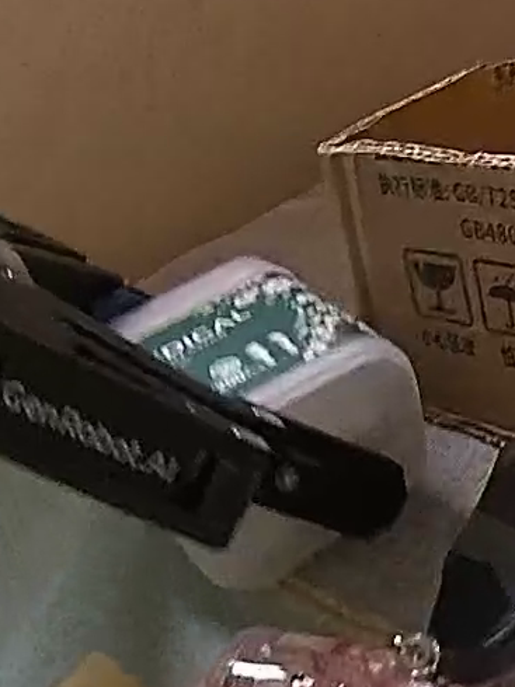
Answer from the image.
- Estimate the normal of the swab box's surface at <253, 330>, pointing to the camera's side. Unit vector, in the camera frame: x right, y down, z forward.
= [-0.24, -0.85, -0.46]
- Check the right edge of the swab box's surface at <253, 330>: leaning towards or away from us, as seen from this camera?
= towards
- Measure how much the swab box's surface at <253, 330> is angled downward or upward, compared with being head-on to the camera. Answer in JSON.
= {"direction": "up", "degrees": 62}
